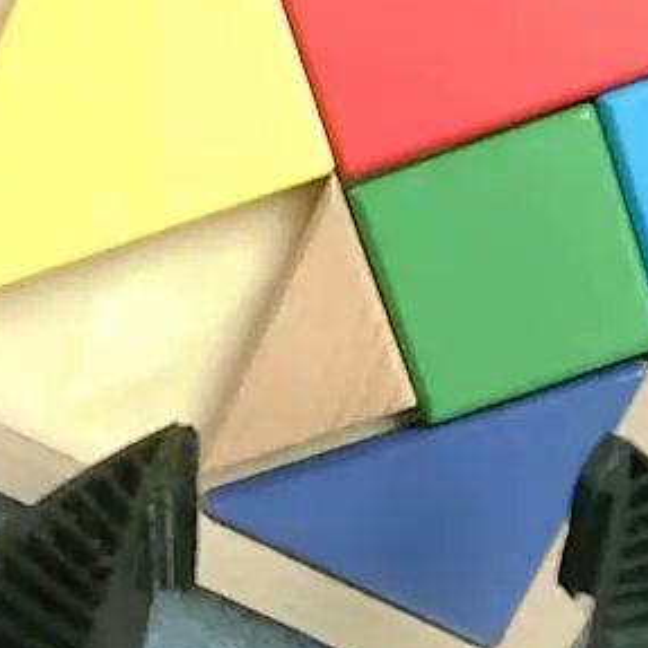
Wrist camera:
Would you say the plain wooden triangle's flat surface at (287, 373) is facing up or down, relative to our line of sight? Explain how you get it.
Normal (right, down, forward): (-0.04, 0.20, -0.98)
Result: down
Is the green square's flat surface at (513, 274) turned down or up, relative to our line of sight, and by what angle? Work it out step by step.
Normal (right, down, forward): (0.03, 0.21, -0.98)
Result: 9 degrees down
